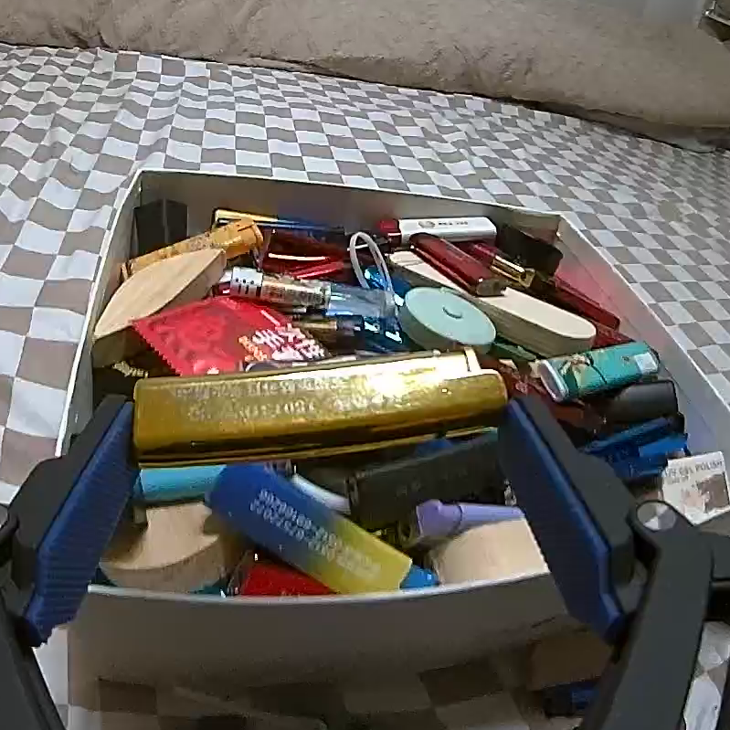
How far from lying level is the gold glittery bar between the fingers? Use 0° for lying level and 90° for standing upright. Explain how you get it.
Ends: left [132, 427]; right [505, 382]
Axis, right to left (right, down, forward): x=-0.98, y=0.13, z=-0.12
Up: x=0.23, y=-0.71, z=-0.67
Result: 14°

